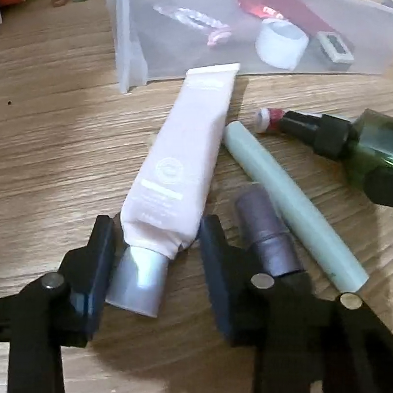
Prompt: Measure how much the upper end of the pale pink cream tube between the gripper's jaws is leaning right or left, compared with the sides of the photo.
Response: right by 20°

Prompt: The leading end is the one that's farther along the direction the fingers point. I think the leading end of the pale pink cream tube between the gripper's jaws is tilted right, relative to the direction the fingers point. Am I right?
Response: yes

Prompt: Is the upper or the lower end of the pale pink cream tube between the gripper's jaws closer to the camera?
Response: the lower end

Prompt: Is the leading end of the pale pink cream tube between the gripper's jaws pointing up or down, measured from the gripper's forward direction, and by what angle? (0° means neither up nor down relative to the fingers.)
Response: up by 35°

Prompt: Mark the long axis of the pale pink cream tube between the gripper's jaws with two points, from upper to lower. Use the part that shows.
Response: [218, 57] and [125, 309]

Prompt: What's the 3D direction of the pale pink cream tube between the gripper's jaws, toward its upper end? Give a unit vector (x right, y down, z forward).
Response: [0.25, -0.82, 0.52]

